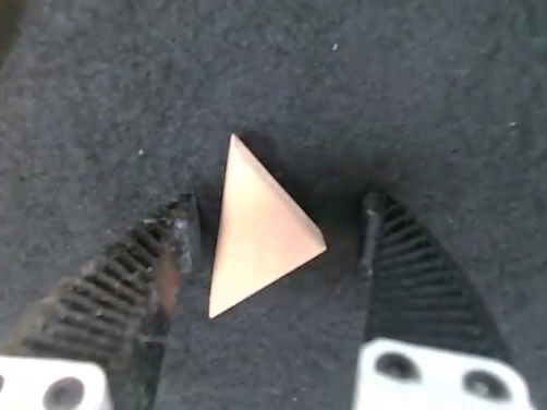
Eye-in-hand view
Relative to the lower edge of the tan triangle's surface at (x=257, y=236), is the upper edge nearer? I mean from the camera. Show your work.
Normal (right, down, forward): [-0.03, 0.43, -0.90]
Result: yes
